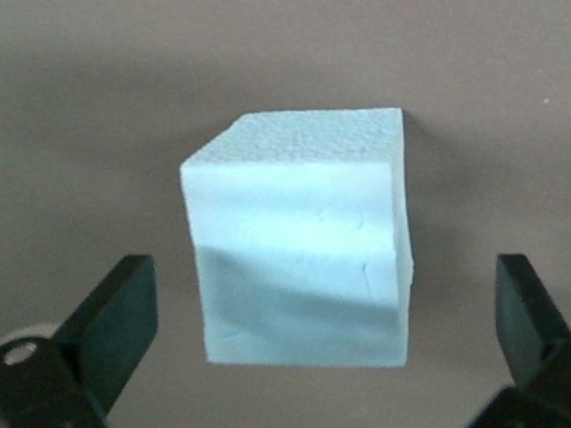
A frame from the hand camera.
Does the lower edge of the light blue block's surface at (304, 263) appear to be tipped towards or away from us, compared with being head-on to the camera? away
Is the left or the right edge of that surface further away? left
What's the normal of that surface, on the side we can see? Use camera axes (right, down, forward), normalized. x=-0.22, y=0.40, z=-0.89
